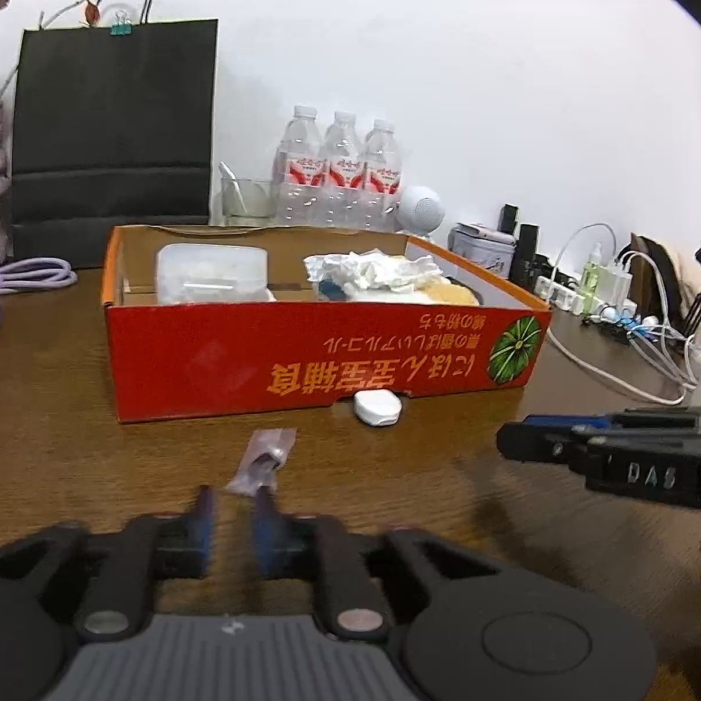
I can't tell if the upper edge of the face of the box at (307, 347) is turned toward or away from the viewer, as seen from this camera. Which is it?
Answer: Toward.
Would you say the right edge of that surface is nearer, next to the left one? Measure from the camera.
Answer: No.
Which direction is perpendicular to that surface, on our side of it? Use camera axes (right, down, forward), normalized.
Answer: (0.44, 0.49, -0.76)
